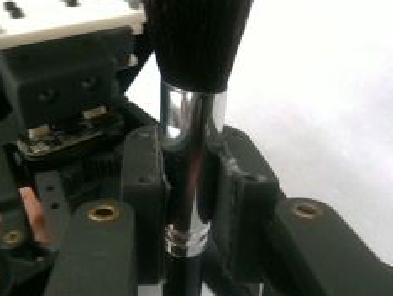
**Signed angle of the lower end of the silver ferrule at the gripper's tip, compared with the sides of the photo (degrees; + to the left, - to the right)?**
2

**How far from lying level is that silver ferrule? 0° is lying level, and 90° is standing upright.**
36°

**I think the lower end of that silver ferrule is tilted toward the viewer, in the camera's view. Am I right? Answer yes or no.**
no

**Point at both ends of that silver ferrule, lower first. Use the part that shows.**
(188, 256) and (193, 83)

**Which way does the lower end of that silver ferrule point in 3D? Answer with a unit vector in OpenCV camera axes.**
(-0.03, 0.95, 0.30)

